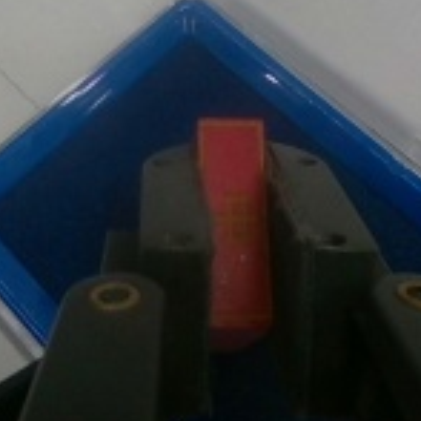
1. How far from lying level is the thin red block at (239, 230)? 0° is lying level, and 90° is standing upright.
2 degrees.
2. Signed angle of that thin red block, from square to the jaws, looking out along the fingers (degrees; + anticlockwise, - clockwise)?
2
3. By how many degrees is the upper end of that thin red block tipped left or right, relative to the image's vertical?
4 degrees left.
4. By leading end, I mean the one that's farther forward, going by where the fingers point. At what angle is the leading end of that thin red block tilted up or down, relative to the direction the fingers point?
47 degrees up.
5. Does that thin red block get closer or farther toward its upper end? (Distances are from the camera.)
Farther.
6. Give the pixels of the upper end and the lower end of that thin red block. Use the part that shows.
(232, 117) and (247, 347)
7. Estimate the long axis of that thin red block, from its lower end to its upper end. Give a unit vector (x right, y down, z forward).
x=-0.04, y=-0.93, z=0.35
